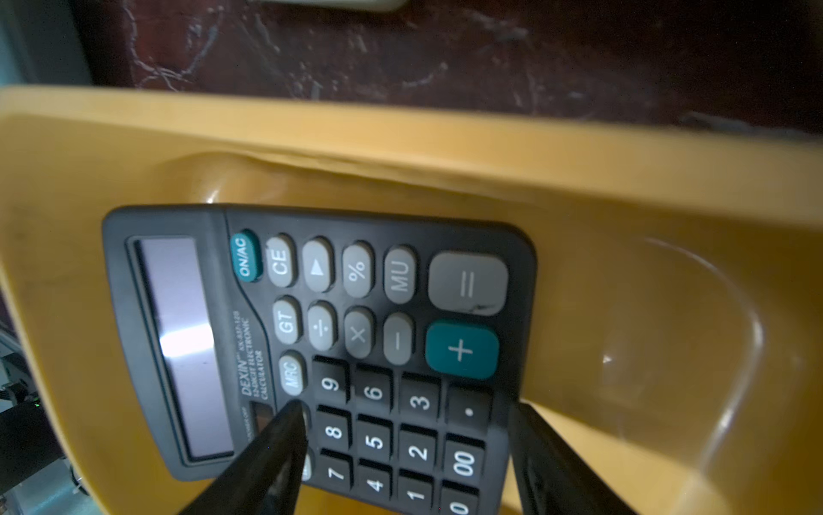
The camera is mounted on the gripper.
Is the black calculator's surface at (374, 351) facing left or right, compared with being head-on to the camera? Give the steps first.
Normal (right, down, forward): [-0.21, 0.25, -0.95]
Result: left
